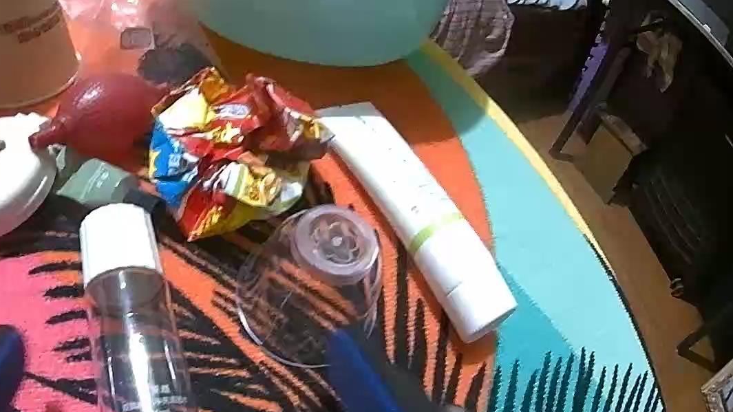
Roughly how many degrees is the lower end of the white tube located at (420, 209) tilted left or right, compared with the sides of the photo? 34 deg right
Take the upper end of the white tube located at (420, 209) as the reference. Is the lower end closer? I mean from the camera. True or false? true
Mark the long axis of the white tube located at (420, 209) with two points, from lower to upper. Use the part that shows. (492, 329) and (334, 98)
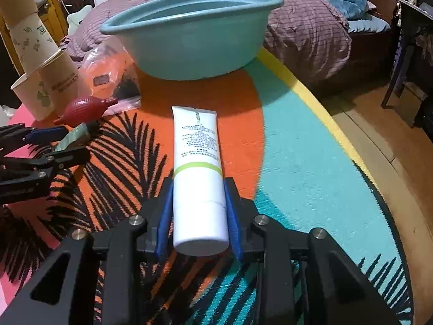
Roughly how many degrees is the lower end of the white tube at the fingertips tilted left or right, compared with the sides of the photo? 1 deg right
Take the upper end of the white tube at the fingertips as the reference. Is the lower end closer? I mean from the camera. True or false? true
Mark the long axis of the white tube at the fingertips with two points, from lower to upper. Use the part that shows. (200, 256) and (196, 105)
